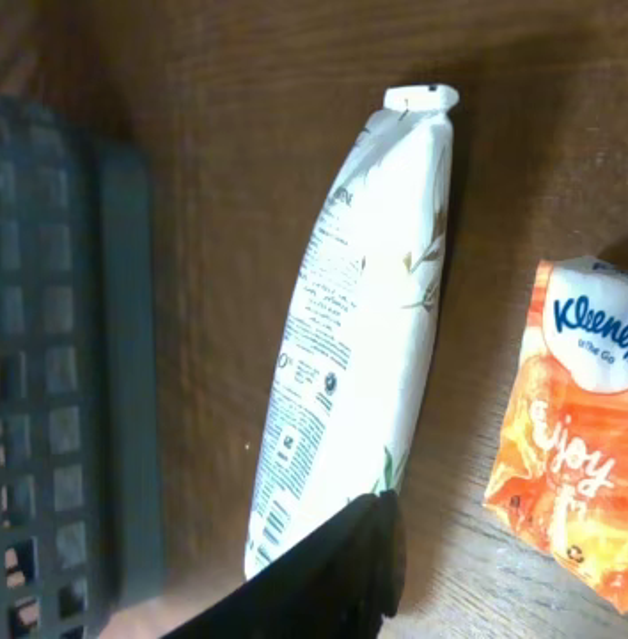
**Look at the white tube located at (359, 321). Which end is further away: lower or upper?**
Lower

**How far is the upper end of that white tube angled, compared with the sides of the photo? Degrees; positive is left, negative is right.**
-16

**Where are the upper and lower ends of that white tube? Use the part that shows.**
(428, 79) and (287, 582)

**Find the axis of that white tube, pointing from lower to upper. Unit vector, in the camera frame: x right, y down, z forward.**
[0.22, -0.90, -0.37]

